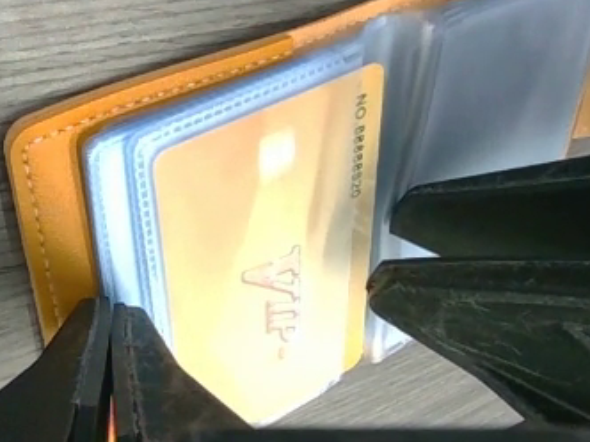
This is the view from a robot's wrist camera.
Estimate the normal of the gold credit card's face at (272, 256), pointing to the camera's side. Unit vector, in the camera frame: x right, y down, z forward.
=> [0.65, 0.44, -0.62]
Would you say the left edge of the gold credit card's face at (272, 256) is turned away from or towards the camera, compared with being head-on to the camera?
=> towards
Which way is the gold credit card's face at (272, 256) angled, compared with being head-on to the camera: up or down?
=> down
